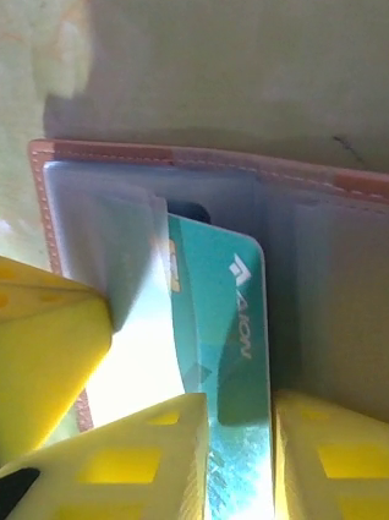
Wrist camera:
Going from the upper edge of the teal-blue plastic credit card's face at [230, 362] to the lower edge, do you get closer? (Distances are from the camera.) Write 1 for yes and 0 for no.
0

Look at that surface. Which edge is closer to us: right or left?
right

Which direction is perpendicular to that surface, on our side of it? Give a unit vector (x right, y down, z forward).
(-0.64, 0.34, -0.69)

